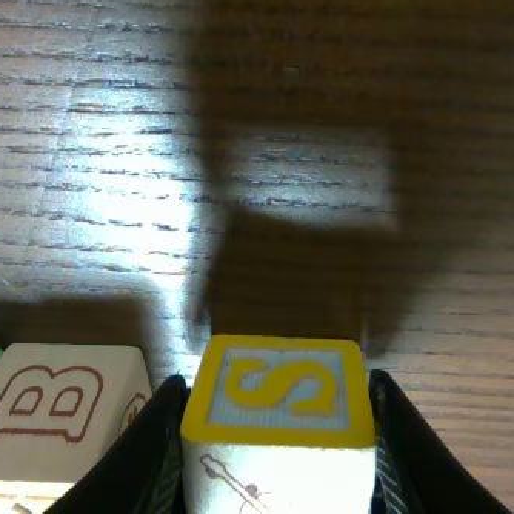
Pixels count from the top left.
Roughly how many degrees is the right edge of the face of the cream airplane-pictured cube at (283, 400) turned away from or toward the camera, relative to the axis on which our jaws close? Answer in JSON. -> {"direction": "away", "degrees": 3}
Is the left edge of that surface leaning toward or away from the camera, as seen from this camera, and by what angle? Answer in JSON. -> {"direction": "toward", "degrees": 6}
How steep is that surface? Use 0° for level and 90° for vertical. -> 88°
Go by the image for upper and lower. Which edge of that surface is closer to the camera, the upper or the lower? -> Lower
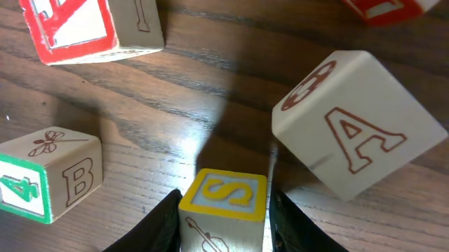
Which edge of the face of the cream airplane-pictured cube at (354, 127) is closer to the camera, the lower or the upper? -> Upper
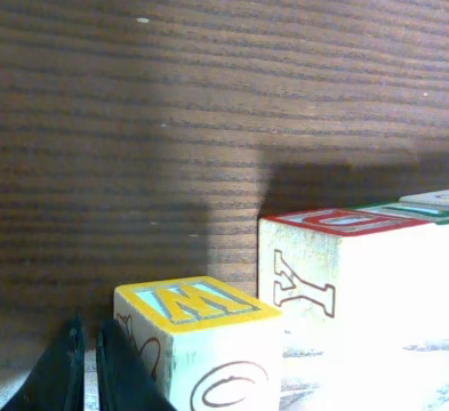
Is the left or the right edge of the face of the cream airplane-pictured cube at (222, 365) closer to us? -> Left
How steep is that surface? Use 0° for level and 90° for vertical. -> 4°
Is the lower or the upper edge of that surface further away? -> Lower
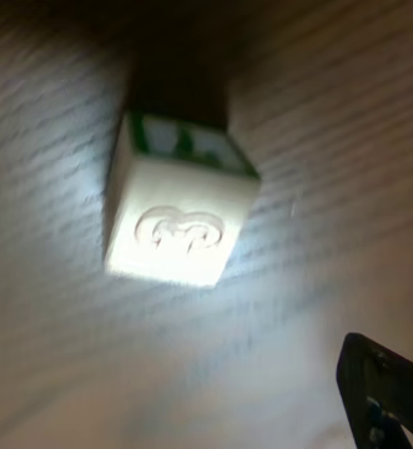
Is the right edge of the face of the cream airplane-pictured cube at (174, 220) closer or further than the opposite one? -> Further
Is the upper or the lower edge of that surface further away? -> Lower
